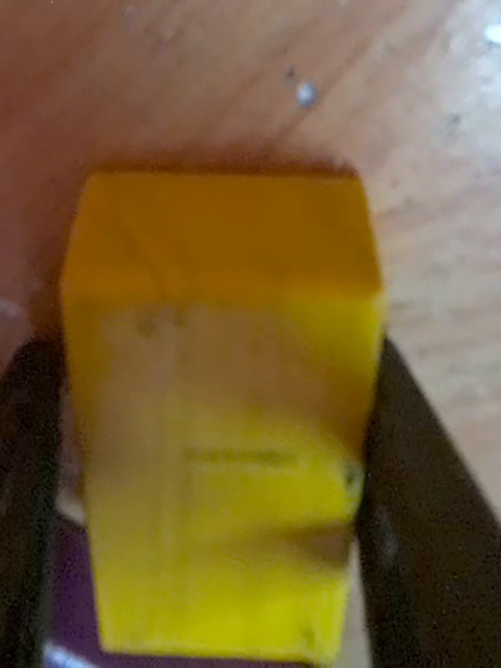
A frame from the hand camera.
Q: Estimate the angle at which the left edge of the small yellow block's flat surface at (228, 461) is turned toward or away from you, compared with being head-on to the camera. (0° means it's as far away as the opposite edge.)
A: Away from me by 2°
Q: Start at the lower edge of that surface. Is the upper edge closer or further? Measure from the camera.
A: Closer
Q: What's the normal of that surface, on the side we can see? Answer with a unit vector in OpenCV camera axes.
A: [0.00, 0.77, -0.64]
